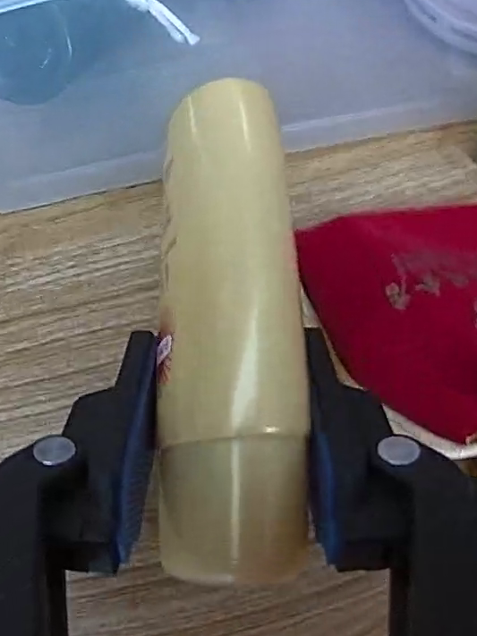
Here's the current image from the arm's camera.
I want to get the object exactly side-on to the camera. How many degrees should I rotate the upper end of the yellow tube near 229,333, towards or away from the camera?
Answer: turn it 20° towards the camera
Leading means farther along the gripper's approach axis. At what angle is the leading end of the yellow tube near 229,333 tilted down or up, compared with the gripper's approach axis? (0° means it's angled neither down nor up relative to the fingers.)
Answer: 46° up
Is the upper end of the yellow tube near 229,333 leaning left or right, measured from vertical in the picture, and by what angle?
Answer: 3° left
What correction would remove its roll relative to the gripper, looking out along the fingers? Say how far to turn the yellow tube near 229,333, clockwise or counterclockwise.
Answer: turn it 4° clockwise
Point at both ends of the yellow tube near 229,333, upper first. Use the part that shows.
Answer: 217,79 and 243,584
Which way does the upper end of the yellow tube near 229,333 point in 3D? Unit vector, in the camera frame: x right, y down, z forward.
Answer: (-0.06, -0.95, 0.29)
